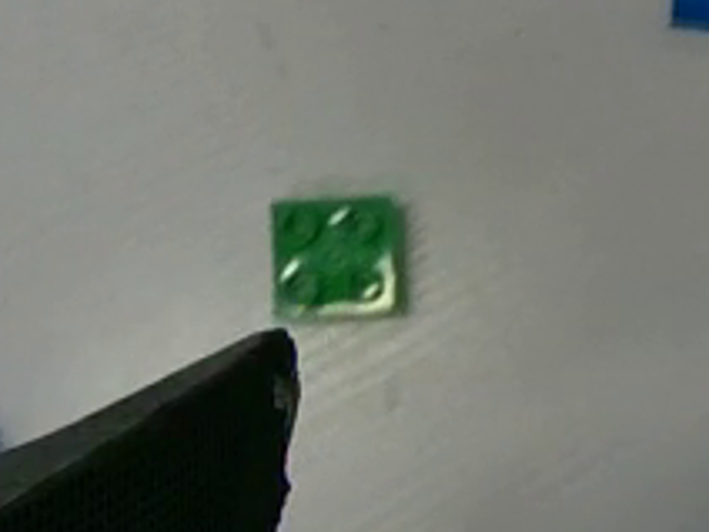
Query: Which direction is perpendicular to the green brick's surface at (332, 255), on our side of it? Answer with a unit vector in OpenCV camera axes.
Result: (-0.06, -0.10, -0.99)
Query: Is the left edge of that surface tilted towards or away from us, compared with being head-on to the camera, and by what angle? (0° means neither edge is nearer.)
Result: 4 degrees away from us
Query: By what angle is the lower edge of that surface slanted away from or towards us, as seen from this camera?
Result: 6 degrees towards us
